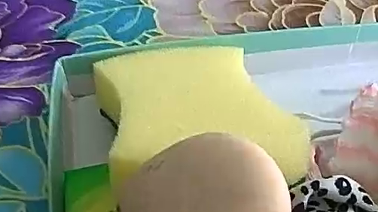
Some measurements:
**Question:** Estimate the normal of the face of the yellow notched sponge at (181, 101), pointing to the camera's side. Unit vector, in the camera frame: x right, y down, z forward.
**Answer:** (0.01, -0.87, -0.50)

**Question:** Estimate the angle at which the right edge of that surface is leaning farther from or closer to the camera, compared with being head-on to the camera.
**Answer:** 1° farther from the camera.

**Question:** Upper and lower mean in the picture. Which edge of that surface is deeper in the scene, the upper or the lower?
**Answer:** The upper edge.

